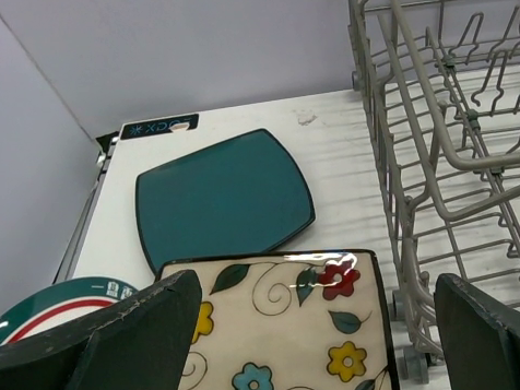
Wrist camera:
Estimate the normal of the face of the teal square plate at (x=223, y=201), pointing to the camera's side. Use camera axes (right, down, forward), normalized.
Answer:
(-0.23, -0.65, -0.72)
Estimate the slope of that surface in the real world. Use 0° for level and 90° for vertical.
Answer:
1 deg.
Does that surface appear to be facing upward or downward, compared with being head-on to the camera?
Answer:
Upward.
